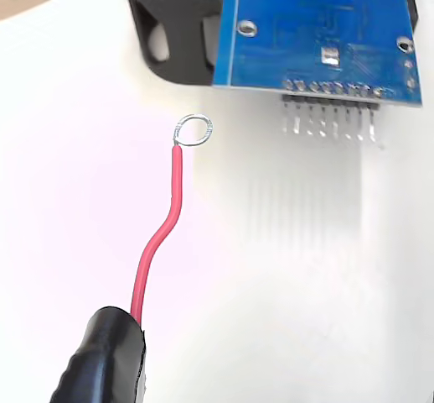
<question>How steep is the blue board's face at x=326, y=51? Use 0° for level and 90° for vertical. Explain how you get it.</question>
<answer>Normal (right, down, forward): [-0.04, -0.41, -0.91]
Up: [-0.06, -0.40, -0.92]
Result: 1°</answer>
